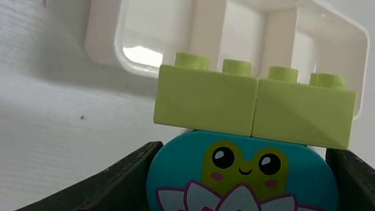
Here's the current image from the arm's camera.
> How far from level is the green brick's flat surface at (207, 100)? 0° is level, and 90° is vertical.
50 degrees
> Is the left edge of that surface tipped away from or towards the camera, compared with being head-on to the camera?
away
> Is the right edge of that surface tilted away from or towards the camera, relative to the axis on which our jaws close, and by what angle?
towards by 1 degree
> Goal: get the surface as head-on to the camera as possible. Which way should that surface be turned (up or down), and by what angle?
turn it up by 4 degrees
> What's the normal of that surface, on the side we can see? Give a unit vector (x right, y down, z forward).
[-0.21, 0.07, -0.97]
